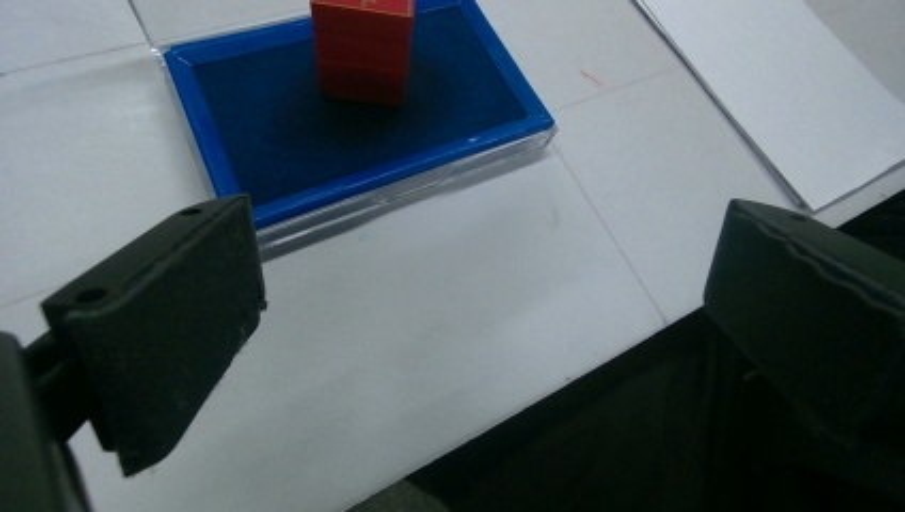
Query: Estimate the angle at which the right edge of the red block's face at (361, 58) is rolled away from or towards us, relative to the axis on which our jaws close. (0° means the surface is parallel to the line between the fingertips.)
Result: 0°
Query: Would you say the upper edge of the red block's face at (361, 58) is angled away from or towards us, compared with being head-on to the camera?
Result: Towards
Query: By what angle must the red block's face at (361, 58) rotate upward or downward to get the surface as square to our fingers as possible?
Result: Turn it 42° up
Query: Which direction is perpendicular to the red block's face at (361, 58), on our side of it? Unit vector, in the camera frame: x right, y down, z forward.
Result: (0.00, 0.86, -0.51)
